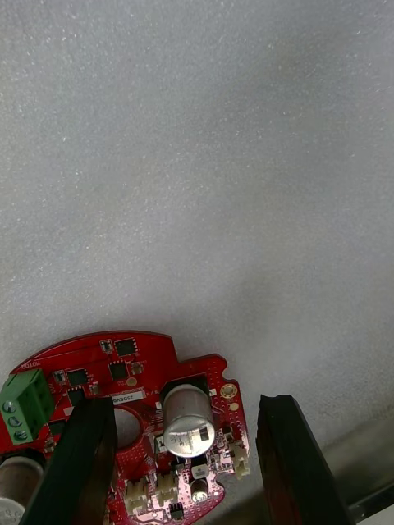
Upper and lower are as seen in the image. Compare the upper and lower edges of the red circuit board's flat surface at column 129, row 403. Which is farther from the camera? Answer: Lower.
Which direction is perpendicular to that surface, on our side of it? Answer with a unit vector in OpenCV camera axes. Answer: x=0.12, y=0.23, z=-0.97
